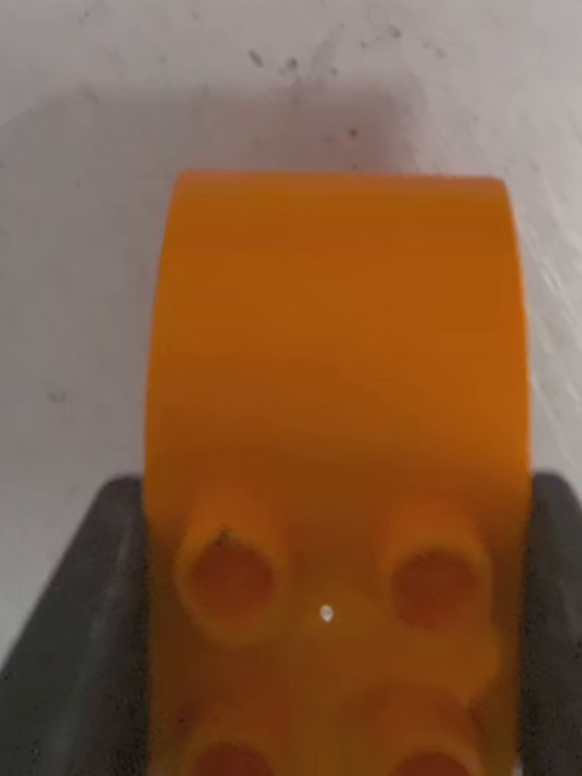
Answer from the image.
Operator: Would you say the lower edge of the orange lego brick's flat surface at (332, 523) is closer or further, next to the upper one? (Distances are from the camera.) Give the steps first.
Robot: Normal (right, down, forward): [-0.06, 0.38, -0.92]
Result: Further.
